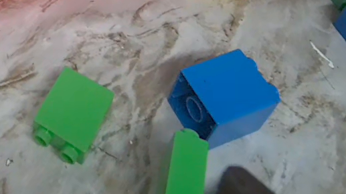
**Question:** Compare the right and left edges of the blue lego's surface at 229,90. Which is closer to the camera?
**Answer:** left

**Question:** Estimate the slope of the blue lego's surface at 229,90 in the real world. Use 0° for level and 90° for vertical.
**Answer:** 1 degree

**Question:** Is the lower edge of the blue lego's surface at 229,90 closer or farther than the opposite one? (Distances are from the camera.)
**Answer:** closer

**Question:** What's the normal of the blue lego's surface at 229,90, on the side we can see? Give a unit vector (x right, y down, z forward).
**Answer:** [0.24, -0.50, -0.83]

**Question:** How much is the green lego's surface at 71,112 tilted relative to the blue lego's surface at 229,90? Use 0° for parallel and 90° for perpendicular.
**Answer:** 2 degrees

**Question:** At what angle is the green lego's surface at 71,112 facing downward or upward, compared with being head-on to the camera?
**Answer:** up by 27 degrees

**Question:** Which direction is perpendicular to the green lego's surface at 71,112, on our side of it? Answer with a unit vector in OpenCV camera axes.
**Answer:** [0.27, -0.50, -0.82]

